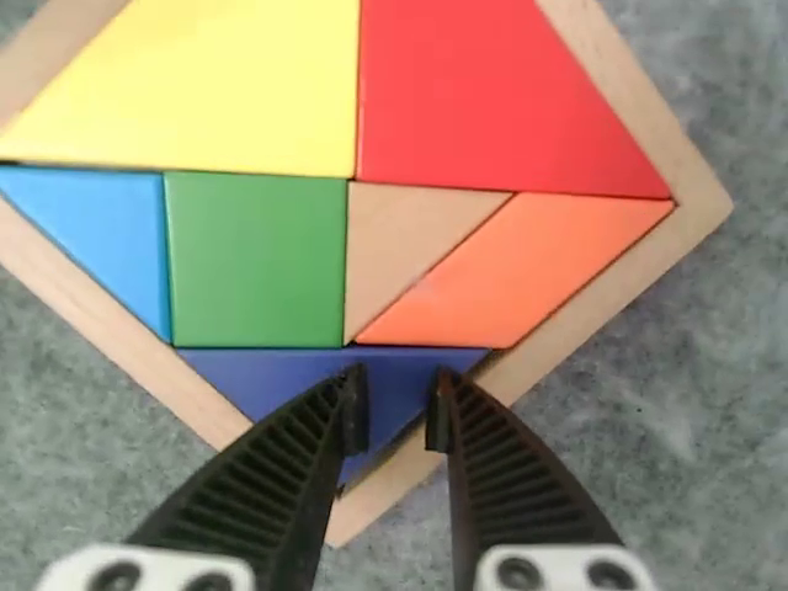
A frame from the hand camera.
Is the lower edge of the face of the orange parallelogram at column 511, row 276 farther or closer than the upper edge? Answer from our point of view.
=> Farther.
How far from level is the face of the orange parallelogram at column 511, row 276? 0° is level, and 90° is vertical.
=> 1°.
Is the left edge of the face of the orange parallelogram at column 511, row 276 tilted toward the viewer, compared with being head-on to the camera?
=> Yes.
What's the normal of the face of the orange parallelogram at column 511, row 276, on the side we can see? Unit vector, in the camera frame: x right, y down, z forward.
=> (0.08, 0.24, -0.97)
